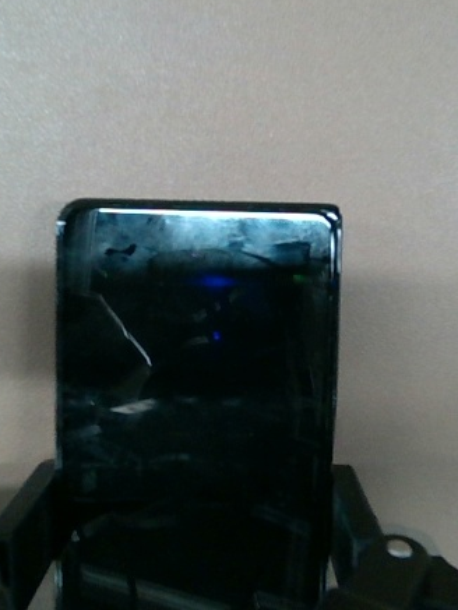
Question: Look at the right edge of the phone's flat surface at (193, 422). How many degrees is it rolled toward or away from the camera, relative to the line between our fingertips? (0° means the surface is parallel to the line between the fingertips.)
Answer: 2 degrees away from the camera.

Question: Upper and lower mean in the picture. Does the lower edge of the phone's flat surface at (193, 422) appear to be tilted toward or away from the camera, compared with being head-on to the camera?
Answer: Away from the camera.

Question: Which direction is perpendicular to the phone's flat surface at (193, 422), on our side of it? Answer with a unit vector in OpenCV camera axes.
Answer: x=0.03, y=0.07, z=-1.00

